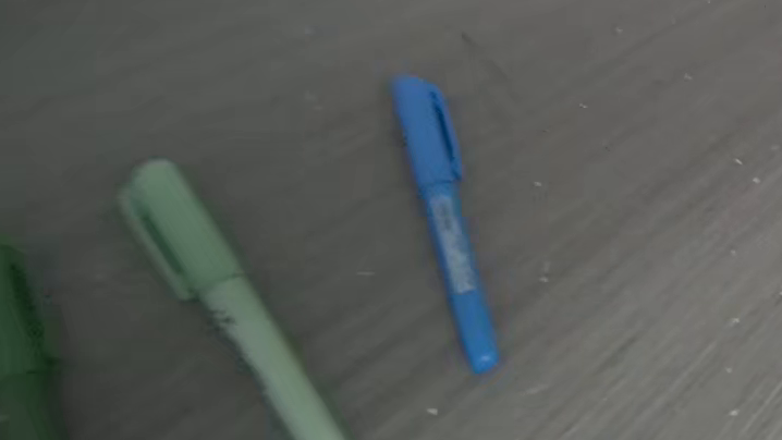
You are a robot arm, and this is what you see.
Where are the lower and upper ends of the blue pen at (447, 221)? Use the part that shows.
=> (481, 373) and (414, 72)
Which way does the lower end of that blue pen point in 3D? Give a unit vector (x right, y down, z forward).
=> x=0.21, y=0.86, z=-0.47
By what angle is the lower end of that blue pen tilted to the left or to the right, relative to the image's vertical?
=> 13° to the right
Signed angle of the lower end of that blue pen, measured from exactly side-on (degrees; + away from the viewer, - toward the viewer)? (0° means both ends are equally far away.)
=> -28
